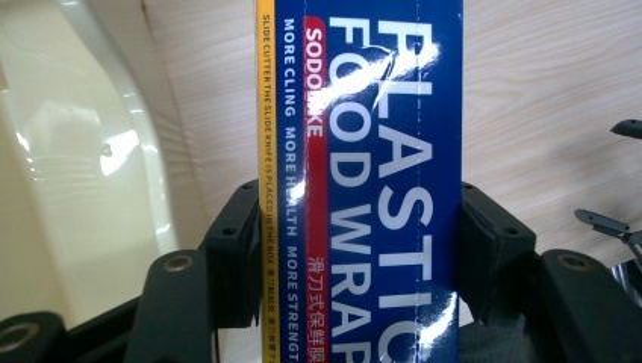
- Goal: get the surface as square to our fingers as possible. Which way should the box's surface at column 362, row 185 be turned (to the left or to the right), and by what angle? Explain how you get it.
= Normal (right, down, forward): [0.10, 0.04, -0.99]
Fingers: [0.00, -0.30, 0.95]
Result: turn it to the left by 6°
